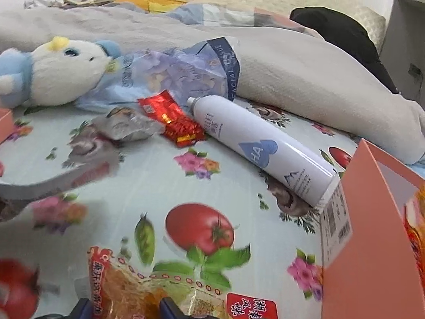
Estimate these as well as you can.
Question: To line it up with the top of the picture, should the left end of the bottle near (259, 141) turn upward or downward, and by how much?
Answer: turn it 34 deg down

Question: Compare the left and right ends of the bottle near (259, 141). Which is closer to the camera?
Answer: right

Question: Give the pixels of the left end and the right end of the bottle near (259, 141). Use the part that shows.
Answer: (188, 98) and (325, 191)

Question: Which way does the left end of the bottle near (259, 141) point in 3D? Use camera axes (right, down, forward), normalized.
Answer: (-0.75, -0.53, 0.38)

